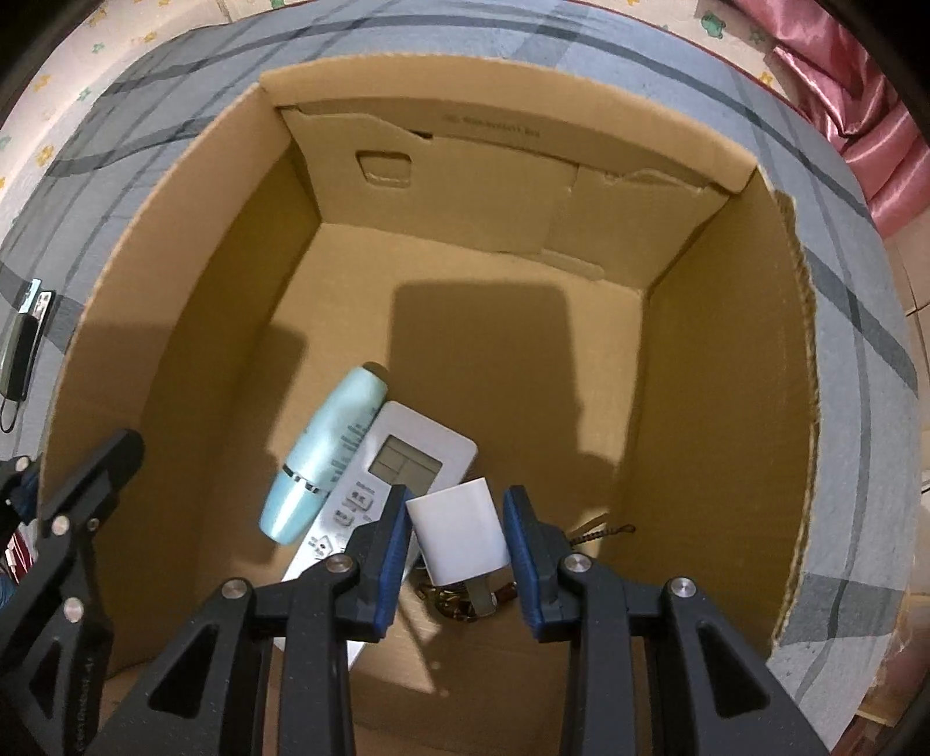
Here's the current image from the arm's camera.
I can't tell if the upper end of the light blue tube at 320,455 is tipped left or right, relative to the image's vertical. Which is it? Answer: Right.
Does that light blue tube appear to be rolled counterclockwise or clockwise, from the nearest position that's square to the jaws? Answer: Clockwise.
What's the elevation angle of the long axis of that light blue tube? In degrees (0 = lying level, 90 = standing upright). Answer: 4°.
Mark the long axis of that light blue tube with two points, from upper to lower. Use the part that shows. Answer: 372,373 and 273,539
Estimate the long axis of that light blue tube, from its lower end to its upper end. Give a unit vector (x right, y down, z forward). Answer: x=0.49, y=-0.81, z=0.32
